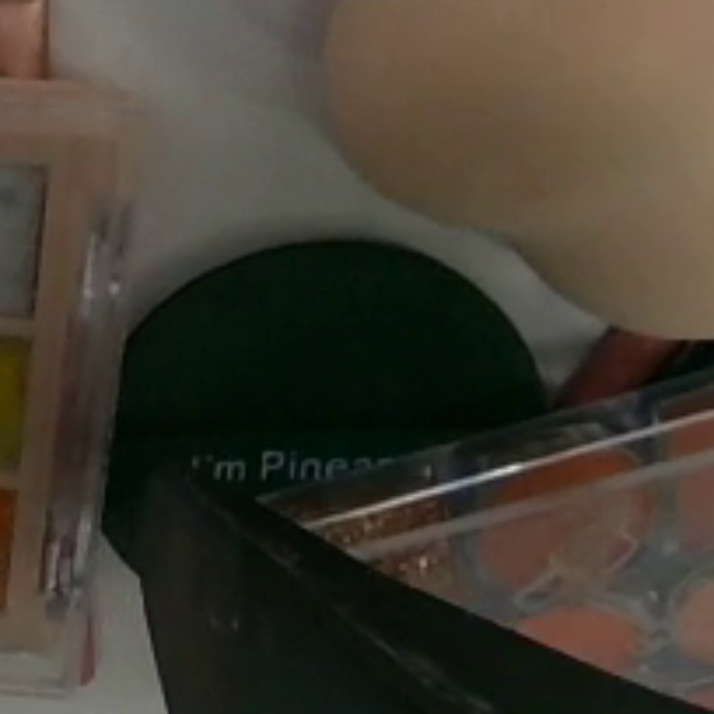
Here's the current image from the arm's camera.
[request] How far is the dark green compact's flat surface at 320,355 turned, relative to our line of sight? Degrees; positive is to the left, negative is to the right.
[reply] -12
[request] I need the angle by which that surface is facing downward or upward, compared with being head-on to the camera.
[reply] downward by 15°
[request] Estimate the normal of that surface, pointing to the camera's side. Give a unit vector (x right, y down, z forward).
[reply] [0.22, 0.26, -0.94]
